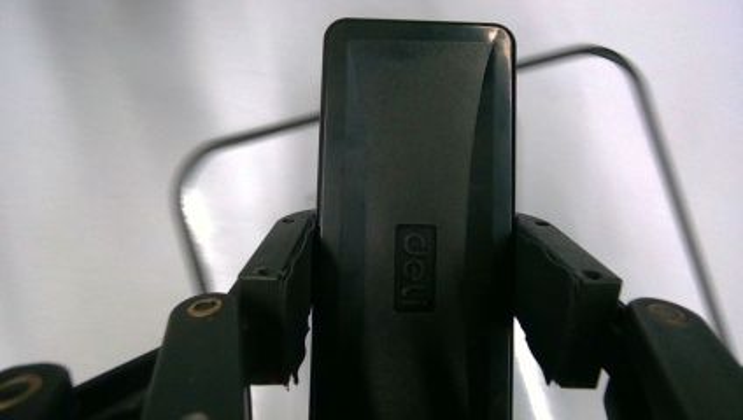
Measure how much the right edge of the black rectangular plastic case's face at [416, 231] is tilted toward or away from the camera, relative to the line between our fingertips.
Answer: 3° toward
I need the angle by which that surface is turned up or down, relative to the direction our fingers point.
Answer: 23° up
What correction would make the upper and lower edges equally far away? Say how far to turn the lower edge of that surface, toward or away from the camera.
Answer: turn it 1° away from the camera
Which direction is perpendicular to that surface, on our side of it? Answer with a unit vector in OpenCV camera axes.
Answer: (-0.05, -0.08, -1.00)
